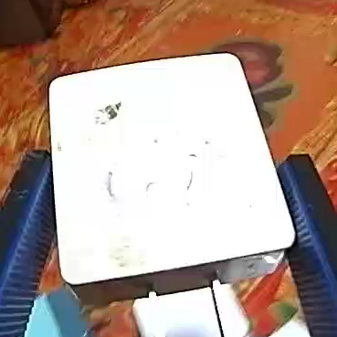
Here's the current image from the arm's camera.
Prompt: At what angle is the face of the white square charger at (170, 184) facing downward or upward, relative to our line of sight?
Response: upward by 23 degrees

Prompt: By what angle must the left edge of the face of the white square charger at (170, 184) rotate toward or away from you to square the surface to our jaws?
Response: turn it toward me by 3 degrees

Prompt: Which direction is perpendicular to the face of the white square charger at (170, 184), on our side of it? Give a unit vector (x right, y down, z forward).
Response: (-0.04, -0.42, -0.91)

